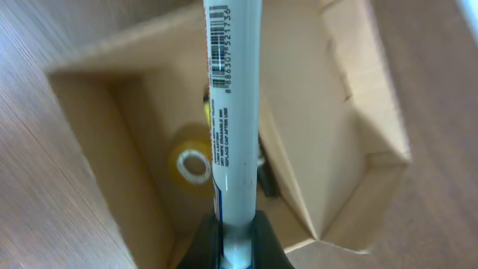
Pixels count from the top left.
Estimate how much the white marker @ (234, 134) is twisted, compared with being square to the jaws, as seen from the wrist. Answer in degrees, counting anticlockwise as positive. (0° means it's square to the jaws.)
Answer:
0
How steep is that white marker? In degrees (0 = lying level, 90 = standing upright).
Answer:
10°
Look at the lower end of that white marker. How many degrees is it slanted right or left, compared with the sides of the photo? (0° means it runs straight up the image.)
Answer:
0°
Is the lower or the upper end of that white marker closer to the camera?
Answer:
the upper end
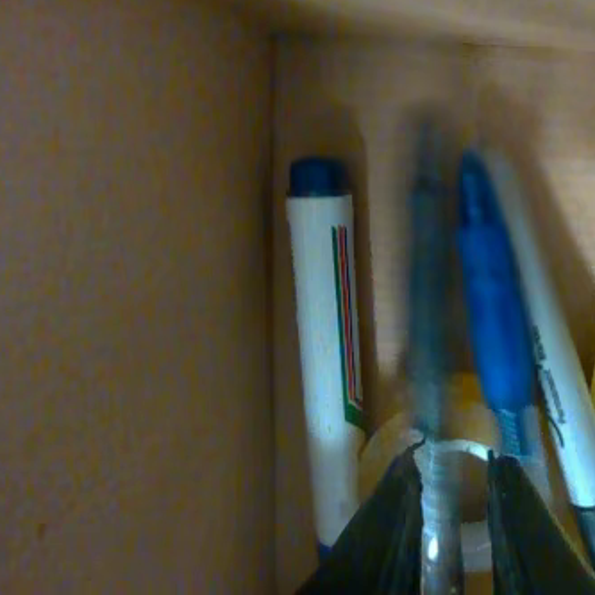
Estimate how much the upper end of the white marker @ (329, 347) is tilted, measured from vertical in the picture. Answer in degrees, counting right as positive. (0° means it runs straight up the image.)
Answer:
-3
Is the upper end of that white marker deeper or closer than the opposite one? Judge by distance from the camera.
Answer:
closer
